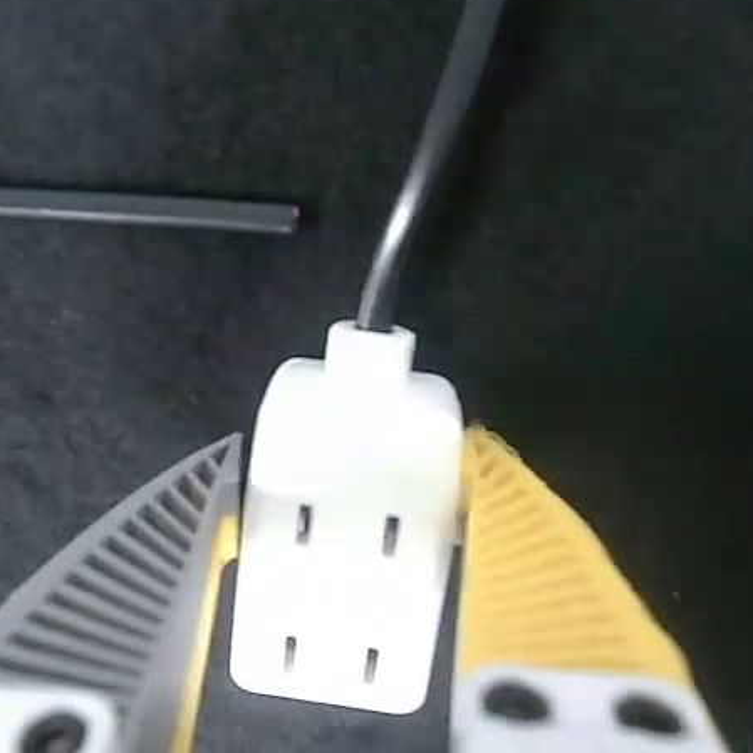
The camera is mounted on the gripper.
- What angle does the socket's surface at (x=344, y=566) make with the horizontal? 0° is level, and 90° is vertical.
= 3°
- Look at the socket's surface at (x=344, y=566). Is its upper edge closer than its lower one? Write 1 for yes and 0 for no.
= 1
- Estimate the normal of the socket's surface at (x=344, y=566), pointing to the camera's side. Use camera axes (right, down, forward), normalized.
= x=0.01, y=0.26, z=-0.97
